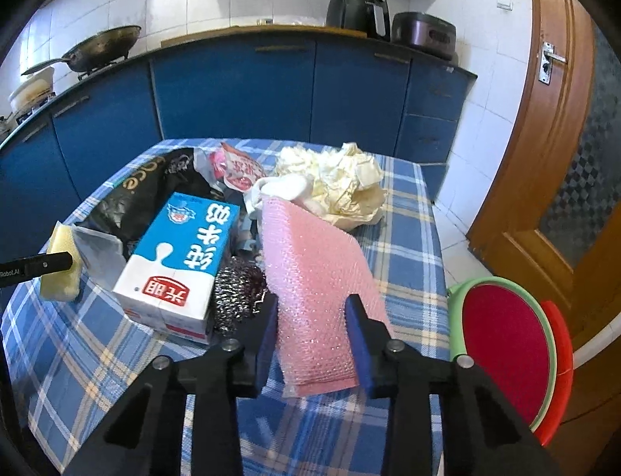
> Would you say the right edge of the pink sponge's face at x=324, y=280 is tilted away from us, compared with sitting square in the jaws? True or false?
True.
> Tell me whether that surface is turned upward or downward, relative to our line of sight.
Up.
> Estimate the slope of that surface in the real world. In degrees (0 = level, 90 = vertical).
33 degrees.
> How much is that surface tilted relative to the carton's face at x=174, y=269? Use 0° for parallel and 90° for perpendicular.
17 degrees.
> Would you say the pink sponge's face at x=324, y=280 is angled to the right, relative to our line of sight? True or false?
True.
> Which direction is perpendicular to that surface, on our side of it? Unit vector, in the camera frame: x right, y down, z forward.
(0.57, -0.61, -0.55)
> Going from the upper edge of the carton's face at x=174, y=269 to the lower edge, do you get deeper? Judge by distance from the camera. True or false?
False.
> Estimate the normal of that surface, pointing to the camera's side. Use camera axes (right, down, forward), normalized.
(0.31, -0.73, -0.61)
